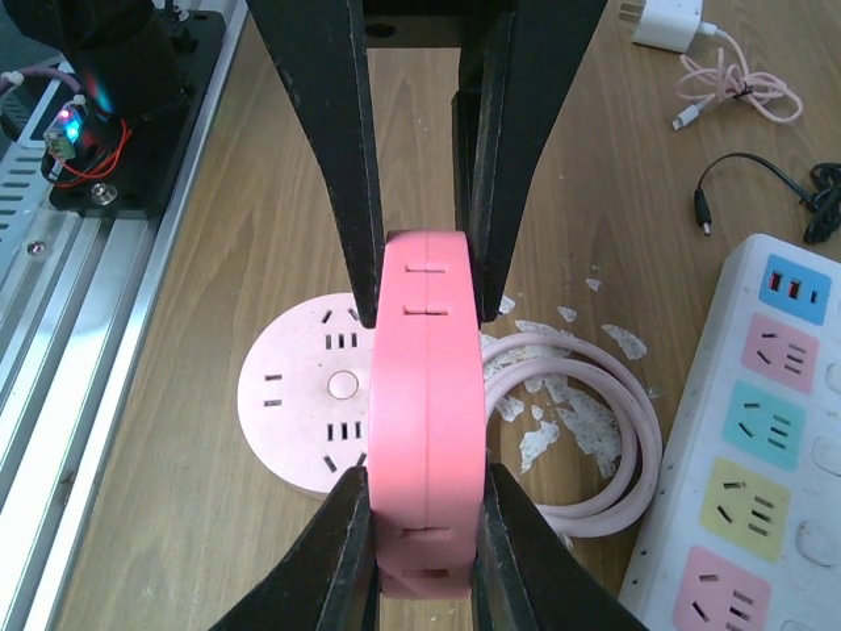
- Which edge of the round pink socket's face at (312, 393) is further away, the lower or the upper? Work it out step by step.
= Normal (right, down, forward): (0.02, -0.44, -0.90)
Result: The upper edge.
